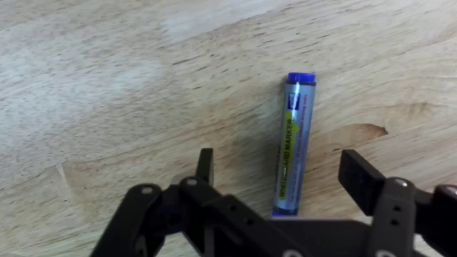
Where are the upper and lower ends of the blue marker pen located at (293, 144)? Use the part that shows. (301, 73) and (285, 217)
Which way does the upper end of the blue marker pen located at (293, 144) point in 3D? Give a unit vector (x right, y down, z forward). [0.05, -0.97, -0.23]
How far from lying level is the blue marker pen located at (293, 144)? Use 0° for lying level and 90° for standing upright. 1°.
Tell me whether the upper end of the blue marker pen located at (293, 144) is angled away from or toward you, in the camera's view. Toward me.
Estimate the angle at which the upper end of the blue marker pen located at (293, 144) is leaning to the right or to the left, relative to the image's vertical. To the right by 7°.
